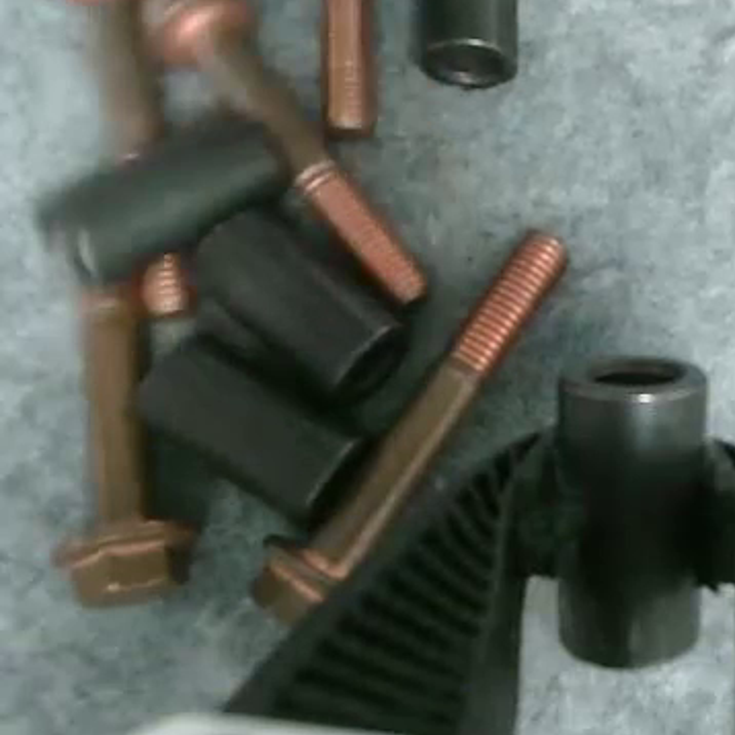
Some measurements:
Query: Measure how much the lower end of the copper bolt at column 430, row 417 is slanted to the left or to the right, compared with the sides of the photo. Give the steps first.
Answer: Ends: lower column 286, row 622; upper column 556, row 238
Result: 35° to the left
